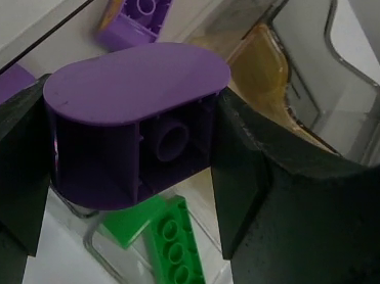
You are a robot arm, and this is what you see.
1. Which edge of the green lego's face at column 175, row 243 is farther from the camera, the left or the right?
The right edge
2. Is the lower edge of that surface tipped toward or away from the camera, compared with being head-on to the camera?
Away from the camera
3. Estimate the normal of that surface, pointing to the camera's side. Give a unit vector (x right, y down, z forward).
[0.59, 0.12, -0.80]
